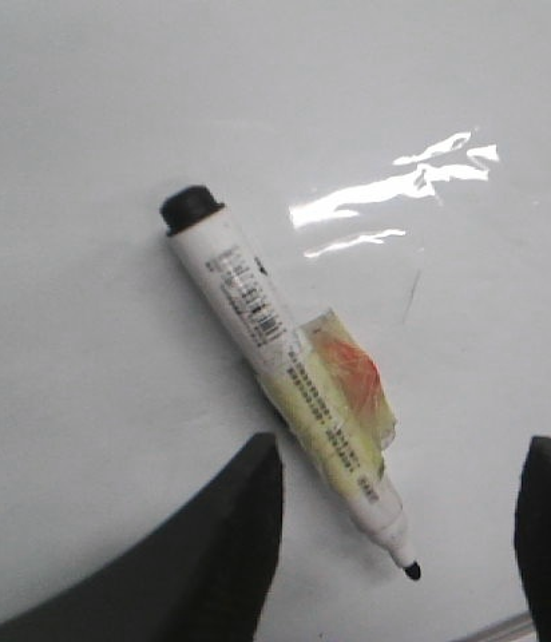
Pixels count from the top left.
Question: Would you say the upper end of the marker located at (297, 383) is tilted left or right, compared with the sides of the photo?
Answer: left

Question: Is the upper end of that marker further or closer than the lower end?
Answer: closer

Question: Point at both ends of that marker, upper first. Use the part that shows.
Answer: (174, 194) and (422, 576)

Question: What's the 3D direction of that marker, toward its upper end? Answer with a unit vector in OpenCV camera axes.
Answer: (-0.51, -0.82, -0.27)

